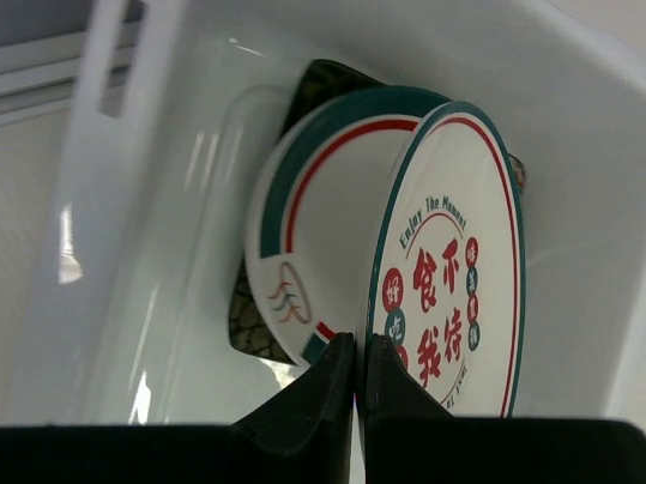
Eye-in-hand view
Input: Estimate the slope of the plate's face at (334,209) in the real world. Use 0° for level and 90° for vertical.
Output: 11°
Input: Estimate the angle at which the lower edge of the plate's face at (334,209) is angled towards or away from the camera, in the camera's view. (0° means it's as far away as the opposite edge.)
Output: 8° away from the camera
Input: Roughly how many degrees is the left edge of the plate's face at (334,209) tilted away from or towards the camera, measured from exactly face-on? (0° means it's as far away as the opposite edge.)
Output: 24° towards the camera
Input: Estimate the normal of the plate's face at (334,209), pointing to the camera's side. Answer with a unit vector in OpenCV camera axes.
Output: [0.39, 0.19, -0.90]
